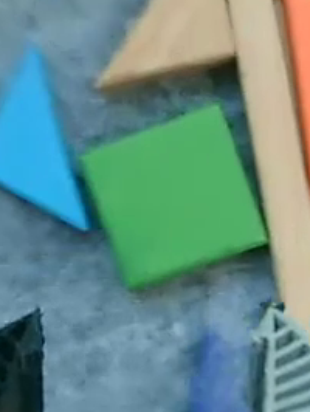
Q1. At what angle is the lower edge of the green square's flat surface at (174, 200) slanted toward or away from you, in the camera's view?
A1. toward by 2 degrees

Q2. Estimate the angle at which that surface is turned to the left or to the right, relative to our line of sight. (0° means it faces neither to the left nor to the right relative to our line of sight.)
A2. left by 3 degrees

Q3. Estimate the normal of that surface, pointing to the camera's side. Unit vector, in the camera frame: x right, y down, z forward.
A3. (-0.07, -0.02, -1.00)

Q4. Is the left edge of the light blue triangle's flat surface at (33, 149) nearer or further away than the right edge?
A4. further away

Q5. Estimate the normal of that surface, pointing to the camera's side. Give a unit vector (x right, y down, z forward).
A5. (-0.08, -0.04, -1.00)

